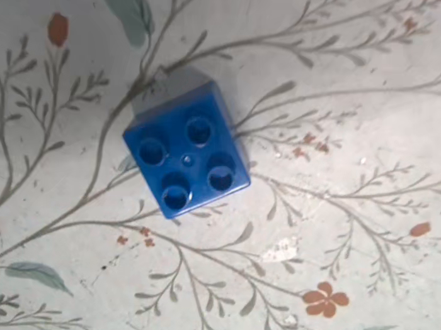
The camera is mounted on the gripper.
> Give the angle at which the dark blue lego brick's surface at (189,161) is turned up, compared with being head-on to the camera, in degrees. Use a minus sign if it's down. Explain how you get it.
Normal (right, down, forward): x=-0.04, y=0.37, z=-0.93
Result: -21
